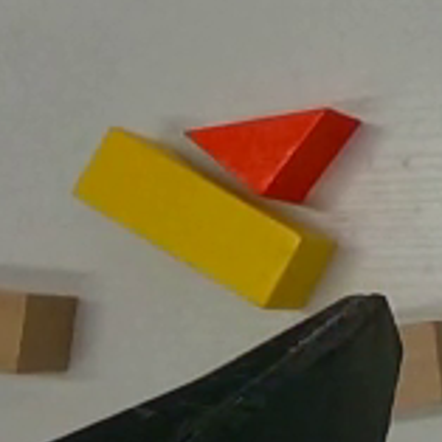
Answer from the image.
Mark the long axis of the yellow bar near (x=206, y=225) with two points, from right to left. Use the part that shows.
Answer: (x=315, y=288) and (x=90, y=158)
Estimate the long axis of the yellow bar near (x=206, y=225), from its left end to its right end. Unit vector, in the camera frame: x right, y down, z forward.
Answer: [0.75, 0.47, -0.46]
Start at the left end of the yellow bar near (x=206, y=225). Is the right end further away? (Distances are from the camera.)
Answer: no
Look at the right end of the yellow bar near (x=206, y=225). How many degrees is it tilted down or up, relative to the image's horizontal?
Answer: 30 degrees down
